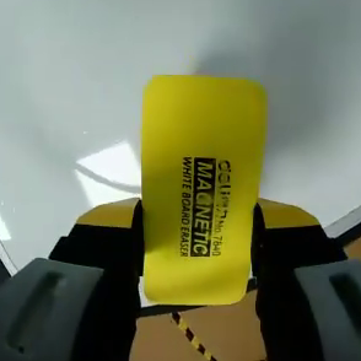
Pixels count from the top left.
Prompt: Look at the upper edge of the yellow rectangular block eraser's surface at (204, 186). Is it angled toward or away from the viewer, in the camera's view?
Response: Toward the viewer.

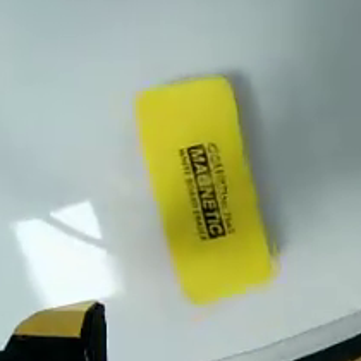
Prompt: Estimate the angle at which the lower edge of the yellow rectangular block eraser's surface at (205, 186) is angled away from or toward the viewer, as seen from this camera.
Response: 4 degrees away from the viewer.

